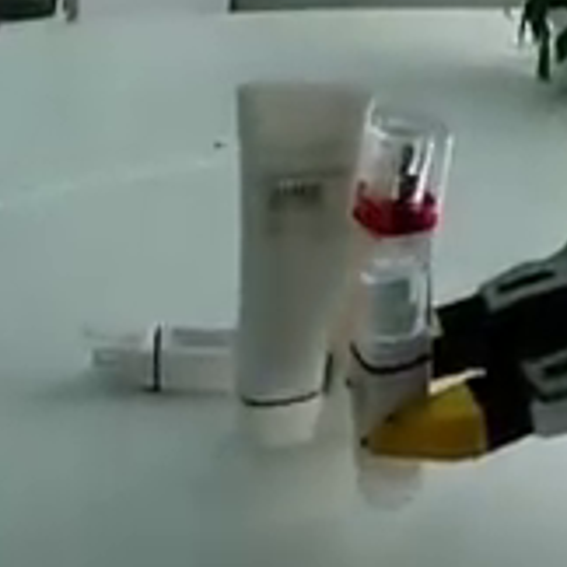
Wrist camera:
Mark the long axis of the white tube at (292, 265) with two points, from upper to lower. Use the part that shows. (306, 84) and (276, 446)
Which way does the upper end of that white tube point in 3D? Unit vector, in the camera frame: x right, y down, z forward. x=0.07, y=-0.86, z=-0.51
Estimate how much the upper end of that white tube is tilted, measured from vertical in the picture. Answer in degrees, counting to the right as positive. 5
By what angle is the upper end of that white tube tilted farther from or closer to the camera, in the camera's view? closer by 31°
